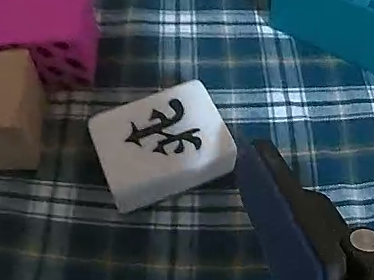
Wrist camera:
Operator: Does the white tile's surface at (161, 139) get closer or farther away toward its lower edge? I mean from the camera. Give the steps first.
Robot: Normal (right, down, forward): (-0.01, -0.46, -0.89)
Result: closer
